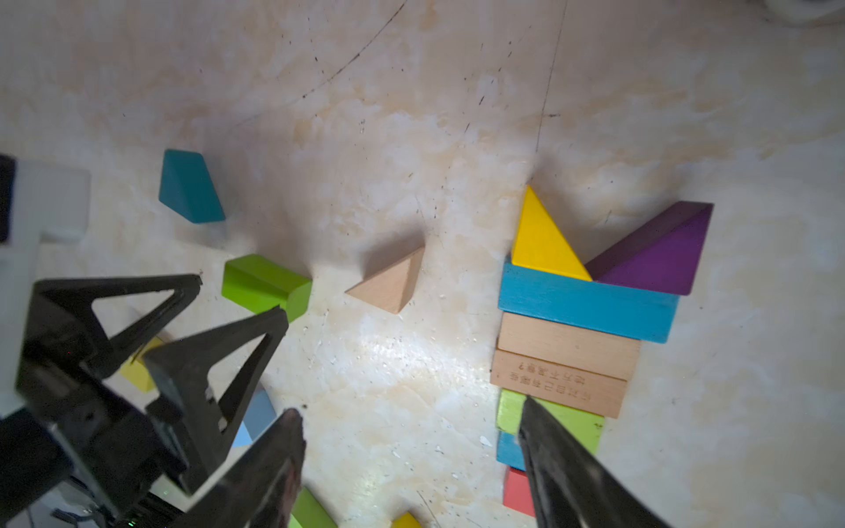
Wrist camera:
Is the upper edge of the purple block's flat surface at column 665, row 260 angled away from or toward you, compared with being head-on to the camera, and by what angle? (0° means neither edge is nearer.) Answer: Toward me by 12 degrees.
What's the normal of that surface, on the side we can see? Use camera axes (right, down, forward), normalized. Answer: (-0.33, 0.20, -0.92)
